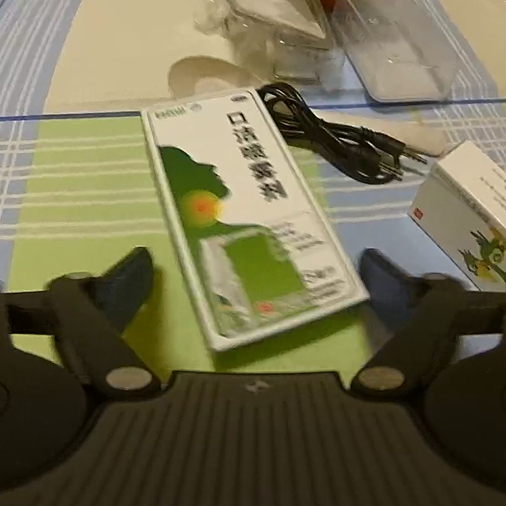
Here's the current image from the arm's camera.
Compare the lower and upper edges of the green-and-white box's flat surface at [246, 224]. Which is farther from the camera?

The upper edge.

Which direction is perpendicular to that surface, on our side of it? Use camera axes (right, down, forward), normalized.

(0.05, -0.37, -0.93)

